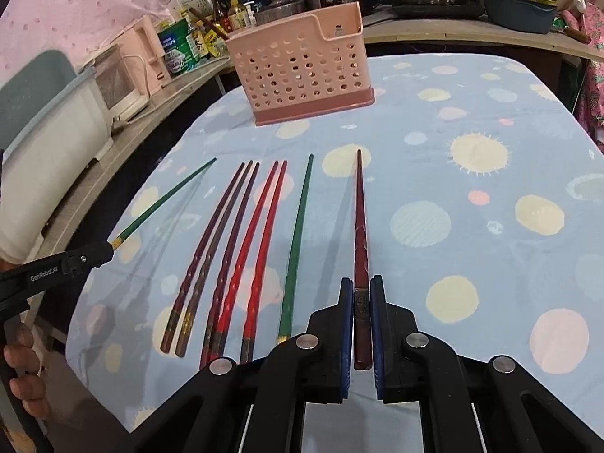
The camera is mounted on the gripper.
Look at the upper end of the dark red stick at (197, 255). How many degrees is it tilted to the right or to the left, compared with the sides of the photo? Right by 23 deg
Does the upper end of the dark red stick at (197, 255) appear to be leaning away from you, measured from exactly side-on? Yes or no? Yes
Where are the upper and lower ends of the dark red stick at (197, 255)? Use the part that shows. (244, 162) and (164, 352)
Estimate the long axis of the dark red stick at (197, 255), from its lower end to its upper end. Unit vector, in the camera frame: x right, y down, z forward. (0.21, -0.78, 0.58)
